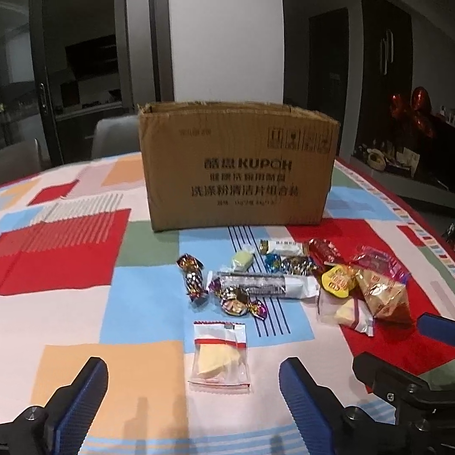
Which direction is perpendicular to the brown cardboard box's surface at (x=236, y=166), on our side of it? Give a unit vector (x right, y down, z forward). (0.16, 0.54, -0.82)
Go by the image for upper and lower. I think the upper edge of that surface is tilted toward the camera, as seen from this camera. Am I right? yes
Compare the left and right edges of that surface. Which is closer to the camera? the left edge
